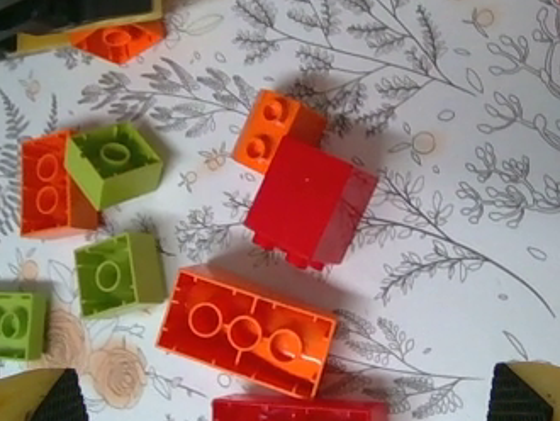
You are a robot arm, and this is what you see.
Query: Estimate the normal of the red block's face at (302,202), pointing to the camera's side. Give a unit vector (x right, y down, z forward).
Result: x=-0.44, y=-0.11, z=-0.89
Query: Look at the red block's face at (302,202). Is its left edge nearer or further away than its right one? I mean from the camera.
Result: further away
